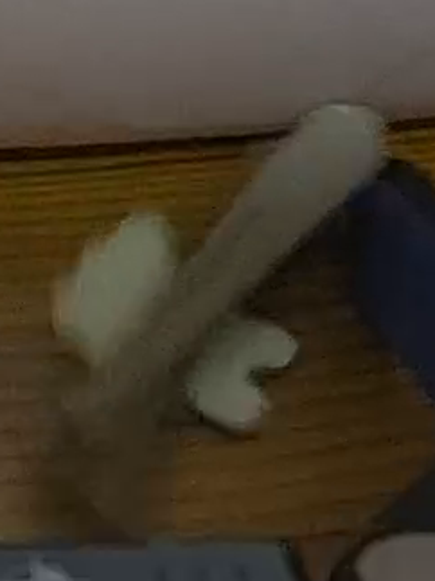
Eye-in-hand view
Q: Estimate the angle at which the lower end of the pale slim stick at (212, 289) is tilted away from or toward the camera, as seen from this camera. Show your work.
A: Ends: lower (58, 470); upper (360, 101)
Axis, upper to lower (right, down, forward): [-0.62, 0.78, 0.04]
Result: Away from the camera by 2 degrees.
